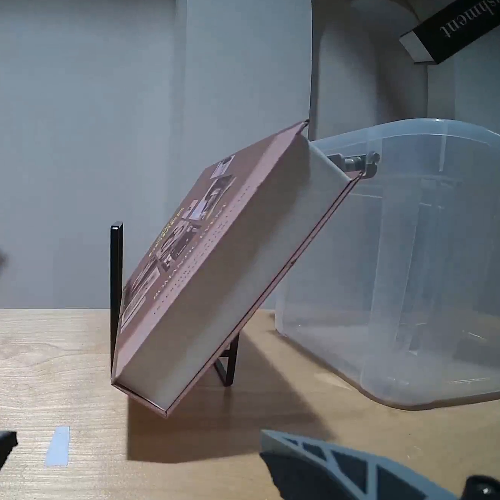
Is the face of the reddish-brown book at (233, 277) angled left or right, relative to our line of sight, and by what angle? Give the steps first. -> Normal (right, down, forward): [0.26, 0.10, -0.96]
Result: right by 13°
